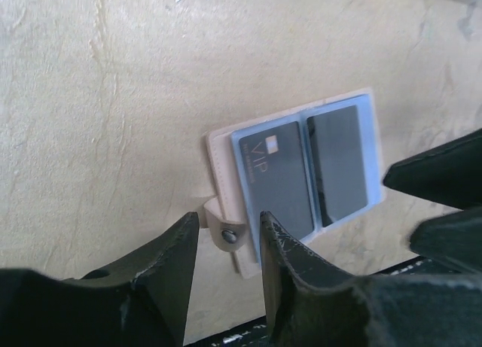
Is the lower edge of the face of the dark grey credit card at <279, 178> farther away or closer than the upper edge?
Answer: farther away
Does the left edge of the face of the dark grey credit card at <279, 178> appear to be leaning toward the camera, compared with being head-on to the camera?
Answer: yep
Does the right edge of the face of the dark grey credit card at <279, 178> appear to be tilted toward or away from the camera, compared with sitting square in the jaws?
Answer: away
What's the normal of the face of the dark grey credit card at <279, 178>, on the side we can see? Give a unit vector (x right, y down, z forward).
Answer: [0.48, 0.11, -0.87]
